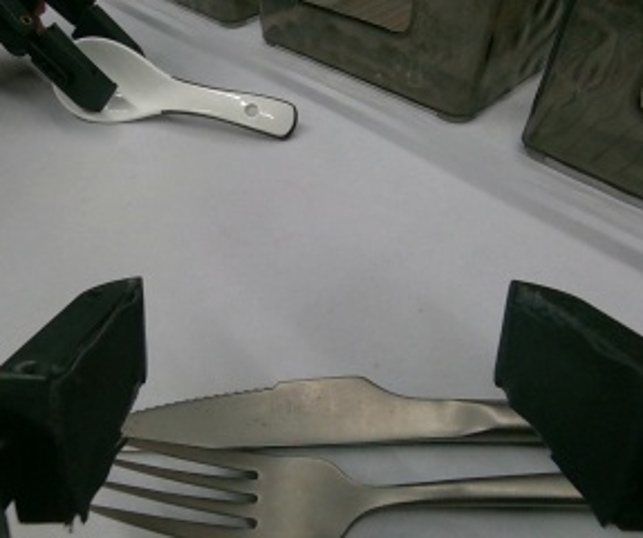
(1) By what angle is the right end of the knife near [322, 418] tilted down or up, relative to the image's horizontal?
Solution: 1 degree up.
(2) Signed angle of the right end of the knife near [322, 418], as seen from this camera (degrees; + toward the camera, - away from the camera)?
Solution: 1
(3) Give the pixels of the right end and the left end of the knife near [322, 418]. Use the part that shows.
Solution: [534, 415] and [124, 420]
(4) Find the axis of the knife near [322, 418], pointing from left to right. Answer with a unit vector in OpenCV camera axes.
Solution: [1.00, -0.04, 0.00]
